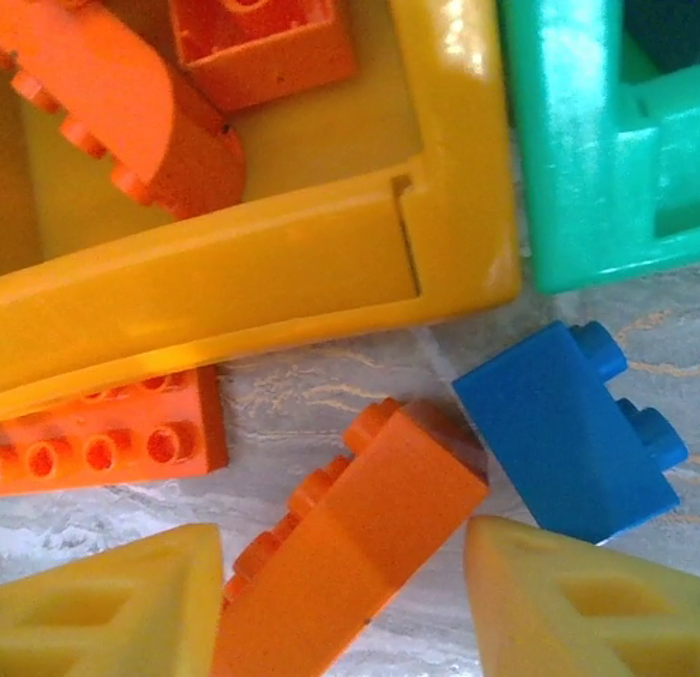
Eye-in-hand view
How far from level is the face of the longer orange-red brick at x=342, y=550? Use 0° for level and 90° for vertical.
2 deg
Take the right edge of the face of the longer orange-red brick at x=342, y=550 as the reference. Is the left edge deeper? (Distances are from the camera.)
yes
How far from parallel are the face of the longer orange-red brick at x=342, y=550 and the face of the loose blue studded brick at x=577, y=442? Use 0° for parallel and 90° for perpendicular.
6 deg
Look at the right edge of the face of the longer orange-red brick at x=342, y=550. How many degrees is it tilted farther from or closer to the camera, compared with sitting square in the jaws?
12 deg closer
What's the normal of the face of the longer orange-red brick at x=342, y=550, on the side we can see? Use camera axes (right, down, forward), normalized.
x=-0.19, y=0.00, z=-0.98
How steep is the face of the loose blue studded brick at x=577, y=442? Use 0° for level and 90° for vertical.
8 deg
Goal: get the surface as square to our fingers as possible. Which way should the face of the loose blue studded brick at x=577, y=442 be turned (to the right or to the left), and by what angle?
turn it 12 deg right
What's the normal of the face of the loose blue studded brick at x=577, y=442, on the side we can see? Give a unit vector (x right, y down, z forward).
x=-0.16, y=-0.11, z=-0.98
